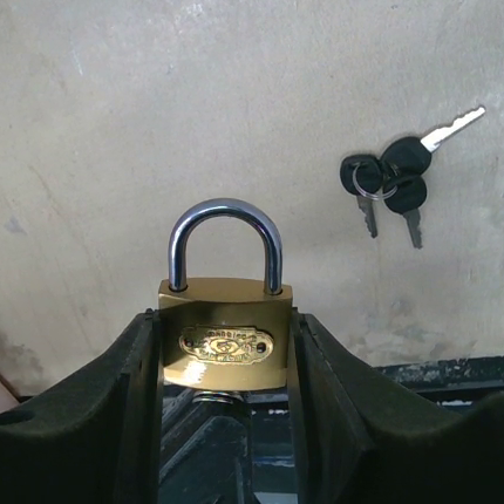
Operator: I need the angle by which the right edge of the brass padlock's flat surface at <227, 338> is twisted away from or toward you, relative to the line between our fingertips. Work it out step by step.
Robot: Normal (right, down, forward): [0.01, 0.33, -0.94]
Line between the fingertips: [1.00, 0.00, 0.03]
Result: 1 degree toward.
